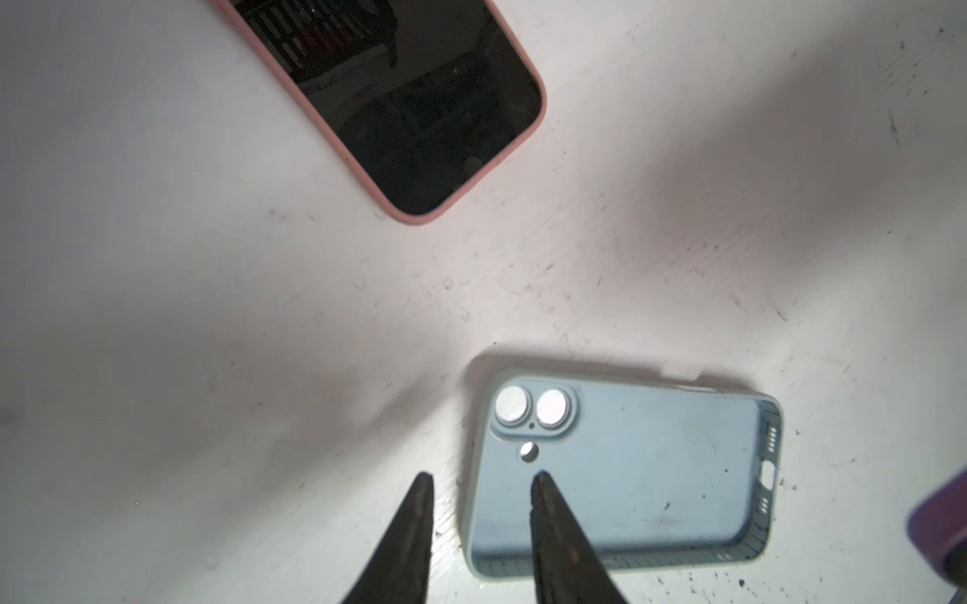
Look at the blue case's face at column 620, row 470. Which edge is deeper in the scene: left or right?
right
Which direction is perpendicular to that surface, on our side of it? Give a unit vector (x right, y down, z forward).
[0.26, 0.04, -0.97]
